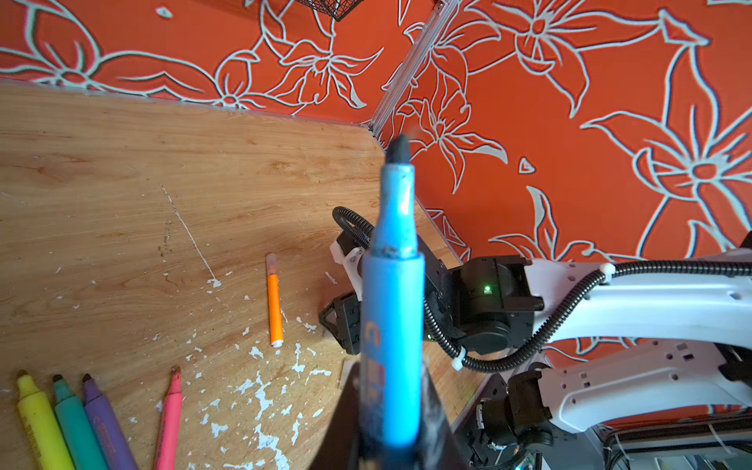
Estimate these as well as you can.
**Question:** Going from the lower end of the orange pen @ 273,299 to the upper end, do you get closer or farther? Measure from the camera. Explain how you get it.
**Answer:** Ends: upper 270,253; lower 277,347
Axis, lower to upper (right, down, forward): x=-0.28, y=-0.81, z=0.52
Result: farther

